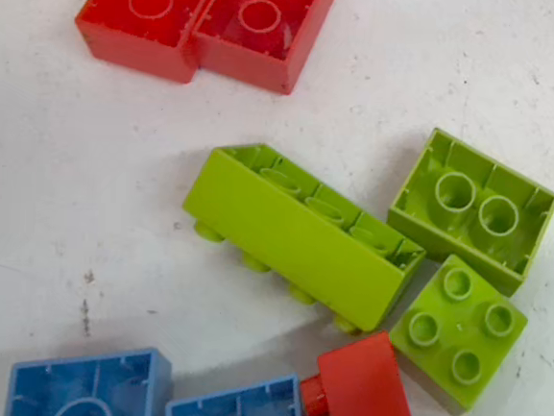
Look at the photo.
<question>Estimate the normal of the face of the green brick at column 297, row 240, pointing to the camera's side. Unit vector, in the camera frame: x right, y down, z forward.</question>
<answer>(-0.38, 0.11, -0.92)</answer>
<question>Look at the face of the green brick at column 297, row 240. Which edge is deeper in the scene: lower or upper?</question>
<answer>lower</answer>
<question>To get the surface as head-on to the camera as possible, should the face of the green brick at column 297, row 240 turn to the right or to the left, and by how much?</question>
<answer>turn it 21° right</answer>
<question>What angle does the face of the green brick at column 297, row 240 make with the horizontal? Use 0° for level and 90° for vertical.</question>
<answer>33°</answer>
